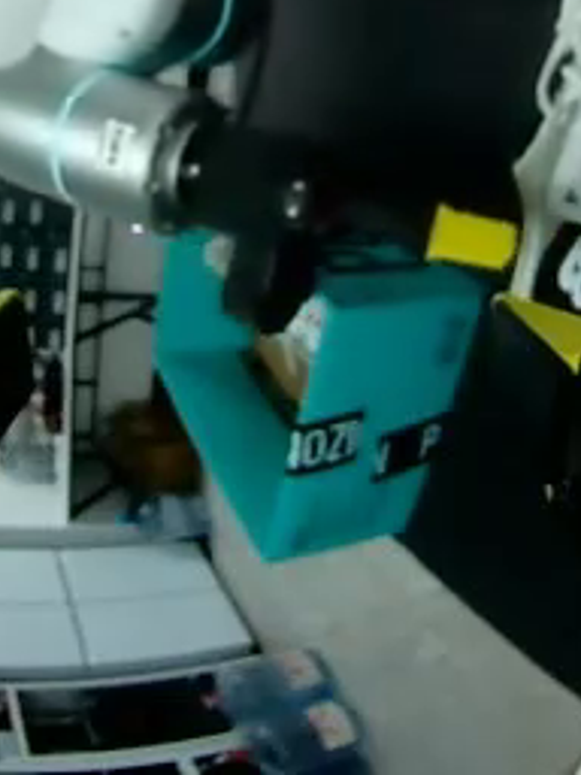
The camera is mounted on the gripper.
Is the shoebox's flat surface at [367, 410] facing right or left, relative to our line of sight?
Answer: Right.
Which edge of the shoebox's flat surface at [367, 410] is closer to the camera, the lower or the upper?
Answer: Upper.
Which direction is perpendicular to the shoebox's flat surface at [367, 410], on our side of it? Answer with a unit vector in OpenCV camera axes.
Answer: (0.45, 0.51, -0.73)
